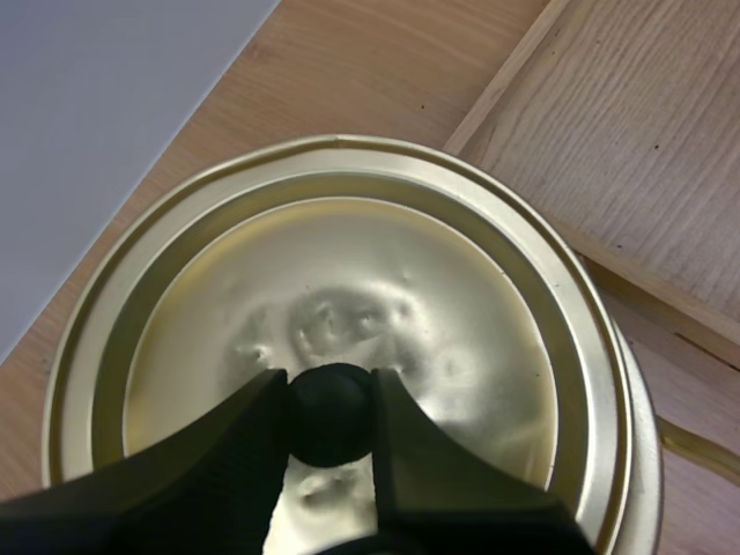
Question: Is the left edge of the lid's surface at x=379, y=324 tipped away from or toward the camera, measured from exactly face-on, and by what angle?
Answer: away from the camera by 2 degrees

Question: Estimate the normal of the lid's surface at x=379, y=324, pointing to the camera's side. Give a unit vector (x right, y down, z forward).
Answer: (-0.06, -0.15, -0.99)

